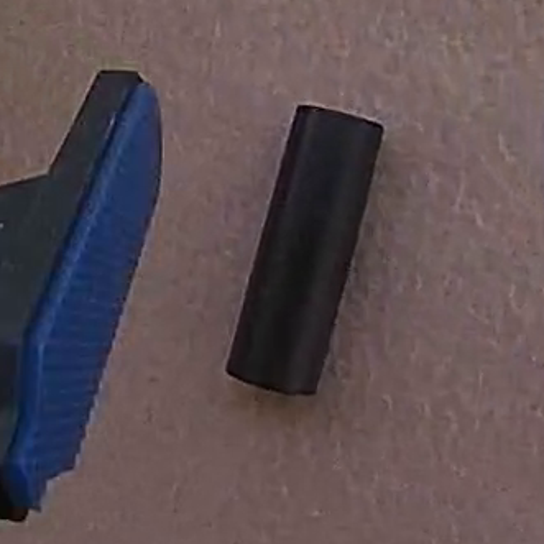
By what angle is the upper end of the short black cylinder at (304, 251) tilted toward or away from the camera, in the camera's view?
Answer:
2° toward the camera
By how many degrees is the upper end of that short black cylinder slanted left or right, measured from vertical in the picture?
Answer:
15° right
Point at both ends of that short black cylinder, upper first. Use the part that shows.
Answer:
(341, 112) and (267, 390)
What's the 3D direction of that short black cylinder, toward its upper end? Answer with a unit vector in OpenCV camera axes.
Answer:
x=0.26, y=-0.96, z=-0.07
